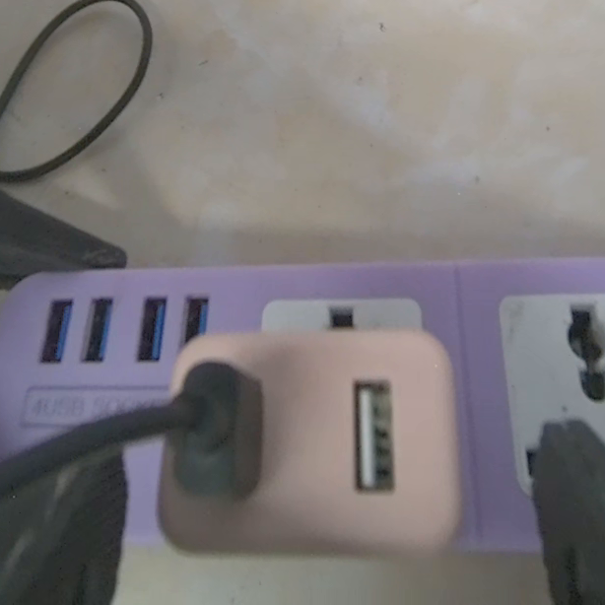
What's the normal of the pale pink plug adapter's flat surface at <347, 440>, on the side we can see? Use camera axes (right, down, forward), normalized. [-0.05, -0.09, -0.99]
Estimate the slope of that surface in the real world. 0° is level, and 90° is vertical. 7 deg
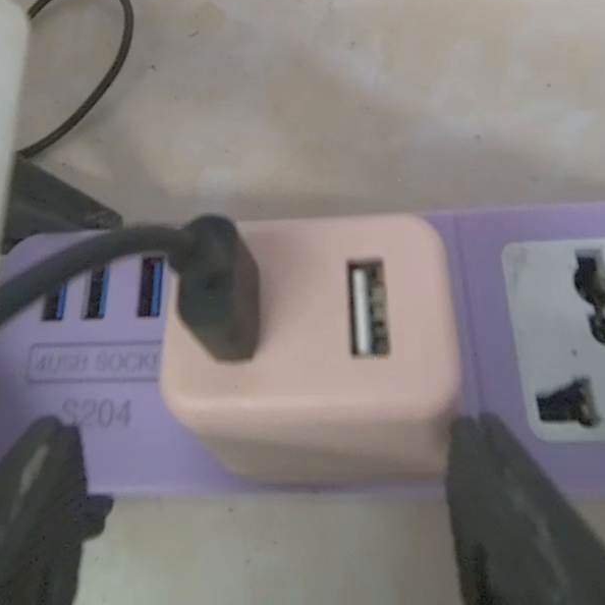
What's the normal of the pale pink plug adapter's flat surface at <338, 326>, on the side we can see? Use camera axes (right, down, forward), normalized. [-0.14, -0.27, -0.95]
